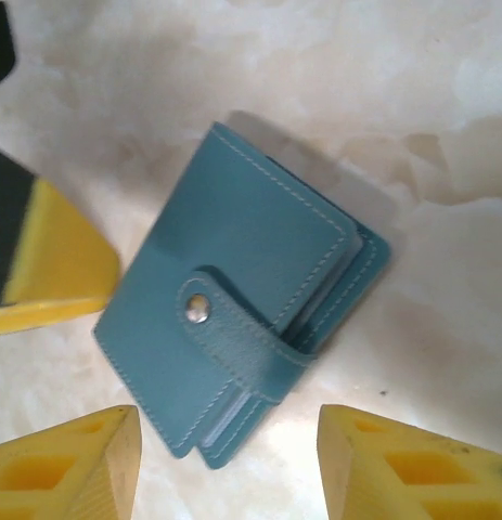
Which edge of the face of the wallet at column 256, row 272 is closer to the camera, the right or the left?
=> the right edge
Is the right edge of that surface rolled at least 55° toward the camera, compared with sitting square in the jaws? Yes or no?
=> no
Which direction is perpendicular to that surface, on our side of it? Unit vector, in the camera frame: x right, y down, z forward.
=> [-0.55, -0.07, -0.84]
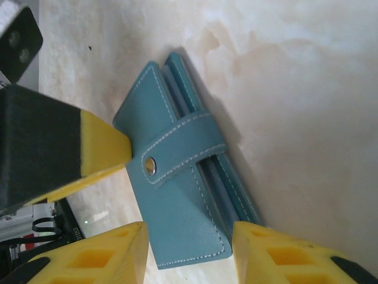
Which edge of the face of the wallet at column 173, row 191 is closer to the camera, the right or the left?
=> the right edge
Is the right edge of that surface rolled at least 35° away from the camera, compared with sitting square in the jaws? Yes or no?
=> no
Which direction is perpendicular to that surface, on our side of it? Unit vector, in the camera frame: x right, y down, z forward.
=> [-0.73, 0.11, -0.67]
